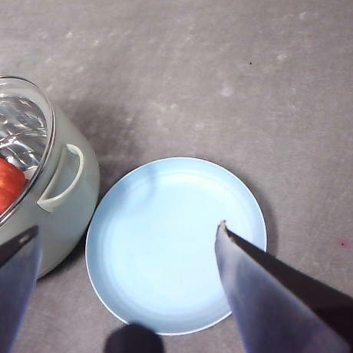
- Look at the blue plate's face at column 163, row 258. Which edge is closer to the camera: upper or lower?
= The lower edge
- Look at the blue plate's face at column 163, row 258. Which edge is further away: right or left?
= The left edge
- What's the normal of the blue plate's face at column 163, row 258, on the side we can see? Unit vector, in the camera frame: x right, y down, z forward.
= (-0.23, -0.48, -0.84)
